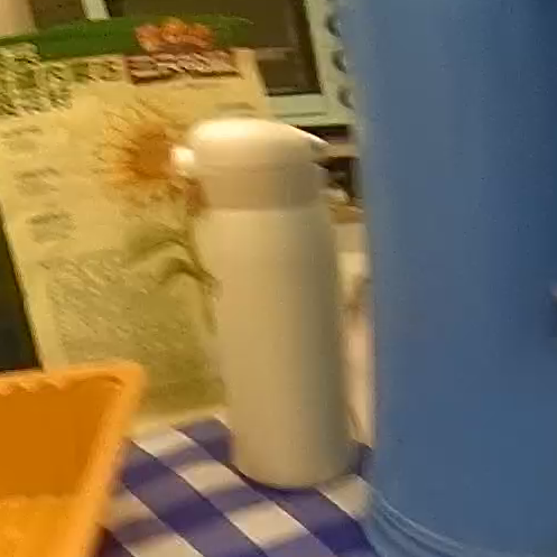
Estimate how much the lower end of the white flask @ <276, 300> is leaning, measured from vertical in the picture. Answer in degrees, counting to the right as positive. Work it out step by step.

Ends: lower <293, 489>; upper <246, 115>
Result: 7

